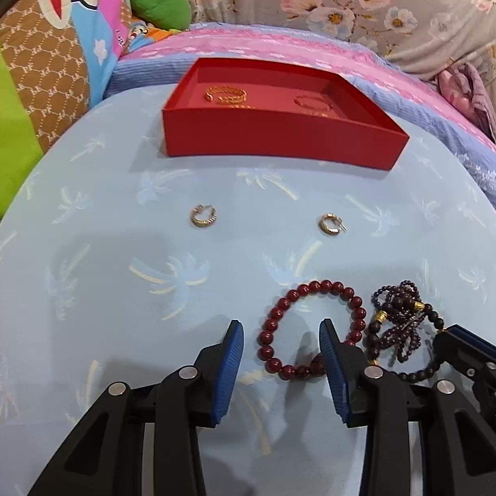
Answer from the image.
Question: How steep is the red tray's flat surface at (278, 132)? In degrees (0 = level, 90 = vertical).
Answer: 89°.

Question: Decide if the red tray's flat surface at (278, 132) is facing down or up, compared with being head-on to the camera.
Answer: Down.

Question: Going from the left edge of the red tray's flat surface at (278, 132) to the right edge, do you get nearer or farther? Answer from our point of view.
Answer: Farther.

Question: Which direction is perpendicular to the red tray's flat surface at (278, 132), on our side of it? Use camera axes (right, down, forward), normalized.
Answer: (0.08, 0.83, -0.55)

